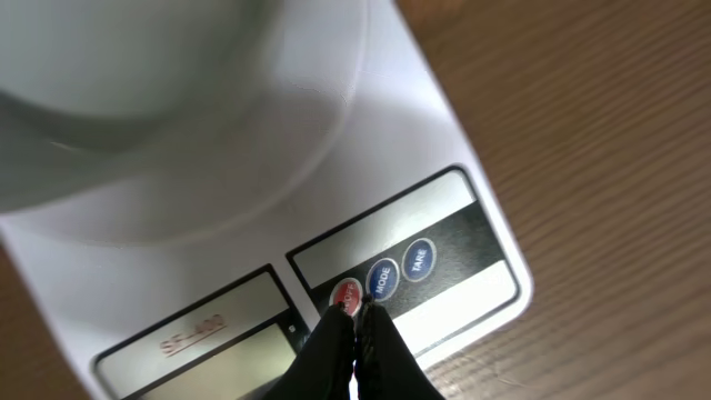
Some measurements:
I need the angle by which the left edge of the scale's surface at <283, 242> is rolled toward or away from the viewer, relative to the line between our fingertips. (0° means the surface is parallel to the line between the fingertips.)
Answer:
5° toward
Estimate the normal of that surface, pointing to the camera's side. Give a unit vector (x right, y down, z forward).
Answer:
(0.09, 0.06, -0.99)
